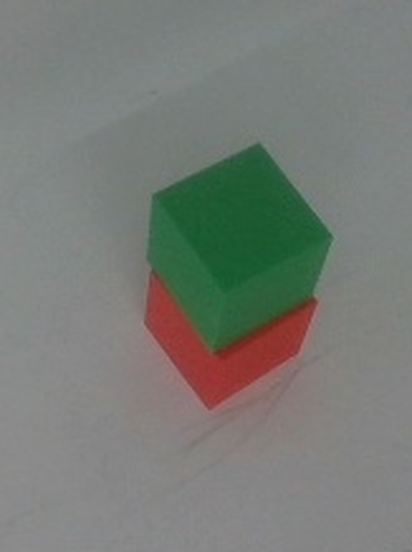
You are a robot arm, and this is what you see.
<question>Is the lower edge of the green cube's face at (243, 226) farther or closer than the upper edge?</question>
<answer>closer</answer>
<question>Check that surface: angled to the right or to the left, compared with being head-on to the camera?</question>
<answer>to the right</answer>
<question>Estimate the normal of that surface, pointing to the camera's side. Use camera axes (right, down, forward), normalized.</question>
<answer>(0.10, -0.43, -0.90)</answer>
